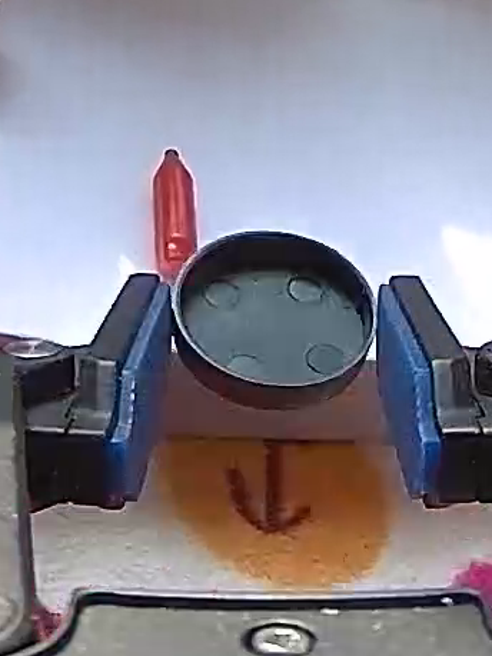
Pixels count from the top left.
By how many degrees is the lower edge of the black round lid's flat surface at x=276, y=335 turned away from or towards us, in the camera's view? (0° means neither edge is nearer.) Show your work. Normal (right, down, forward): x=0.11, y=-0.62, z=-0.78
Result: 38° towards us
